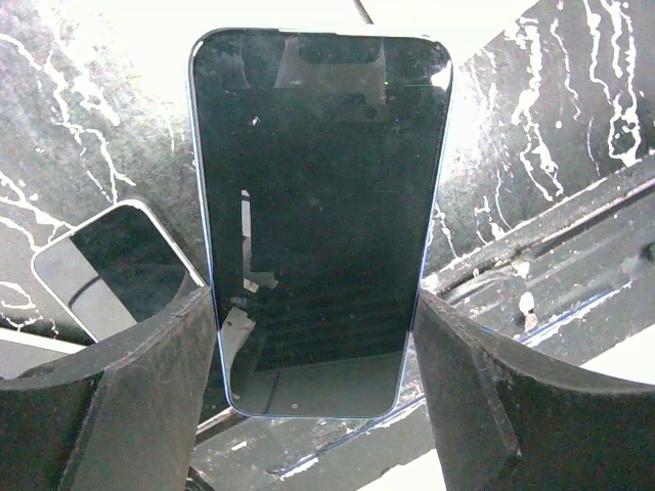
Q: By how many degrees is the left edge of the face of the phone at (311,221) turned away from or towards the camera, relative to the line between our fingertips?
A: 1° away from the camera
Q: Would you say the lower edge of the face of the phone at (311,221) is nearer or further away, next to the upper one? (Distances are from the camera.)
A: further away
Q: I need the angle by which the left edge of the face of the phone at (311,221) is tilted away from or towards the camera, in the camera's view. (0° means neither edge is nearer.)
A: 2° away from the camera
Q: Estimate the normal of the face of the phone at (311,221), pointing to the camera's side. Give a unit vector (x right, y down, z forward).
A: x=0.00, y=0.48, z=-0.88
